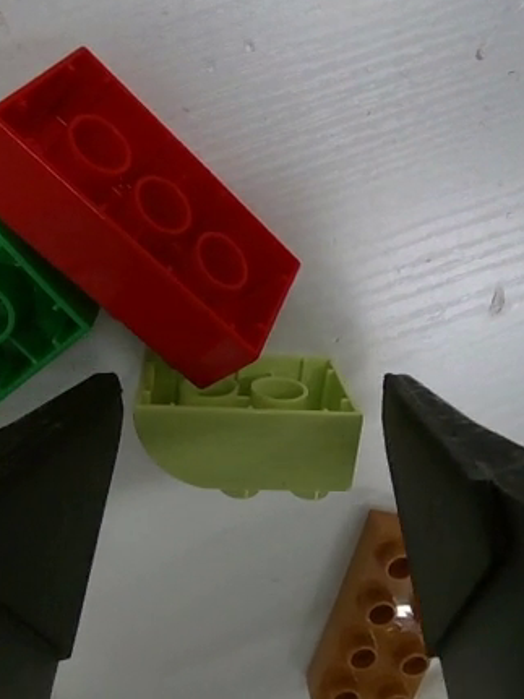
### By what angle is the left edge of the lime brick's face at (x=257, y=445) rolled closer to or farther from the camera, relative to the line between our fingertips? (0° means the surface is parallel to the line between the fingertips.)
7° closer

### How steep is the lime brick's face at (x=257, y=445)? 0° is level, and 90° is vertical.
1°

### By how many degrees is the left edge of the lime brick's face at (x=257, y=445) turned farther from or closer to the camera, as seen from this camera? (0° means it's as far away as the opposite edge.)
7° closer

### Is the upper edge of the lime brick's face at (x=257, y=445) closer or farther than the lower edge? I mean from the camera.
closer

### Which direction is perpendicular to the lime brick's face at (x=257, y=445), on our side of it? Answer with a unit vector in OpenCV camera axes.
x=0.11, y=0.35, z=-0.93

